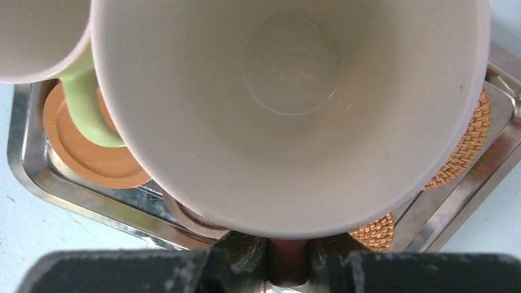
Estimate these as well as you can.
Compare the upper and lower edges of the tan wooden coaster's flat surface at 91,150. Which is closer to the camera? Upper
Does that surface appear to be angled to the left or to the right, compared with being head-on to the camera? Left
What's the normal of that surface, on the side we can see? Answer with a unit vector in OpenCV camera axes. x=-0.08, y=0.34, z=-0.94
